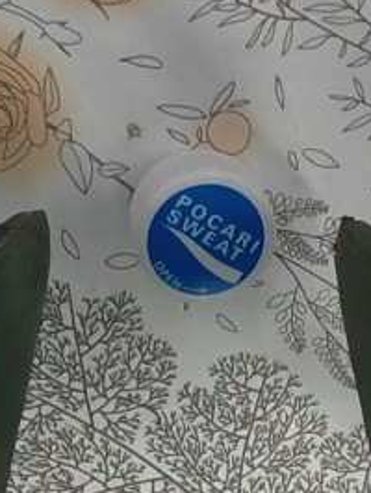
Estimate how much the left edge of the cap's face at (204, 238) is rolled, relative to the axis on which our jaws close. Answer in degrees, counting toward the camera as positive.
7
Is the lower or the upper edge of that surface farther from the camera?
the lower edge
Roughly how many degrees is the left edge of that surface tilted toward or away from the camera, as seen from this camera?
toward the camera by 8 deg
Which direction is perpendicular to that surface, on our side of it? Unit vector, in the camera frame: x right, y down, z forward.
[0.10, 0.35, -0.93]
